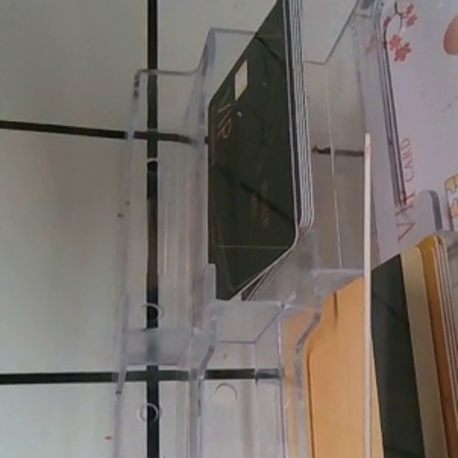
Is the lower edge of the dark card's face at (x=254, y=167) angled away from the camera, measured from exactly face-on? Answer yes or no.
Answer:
no
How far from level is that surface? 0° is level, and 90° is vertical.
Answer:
65 deg
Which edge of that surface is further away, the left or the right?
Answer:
the left edge
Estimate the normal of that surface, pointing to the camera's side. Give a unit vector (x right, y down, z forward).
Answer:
(-0.87, -0.27, -0.41)
